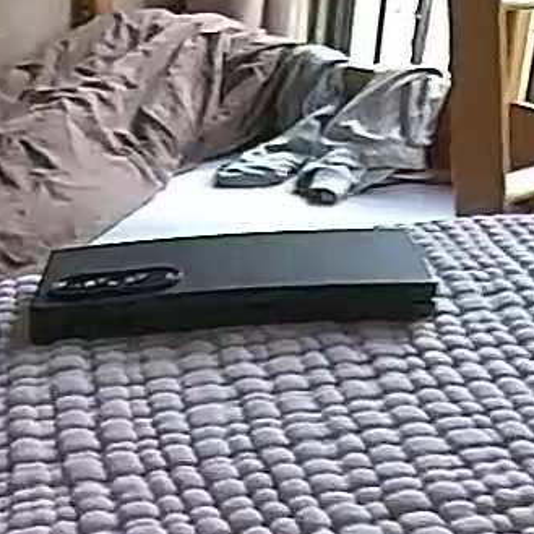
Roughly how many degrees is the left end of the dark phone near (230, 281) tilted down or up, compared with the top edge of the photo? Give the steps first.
Ends: left (23, 303); right (439, 273)
Result: Down by 4°.
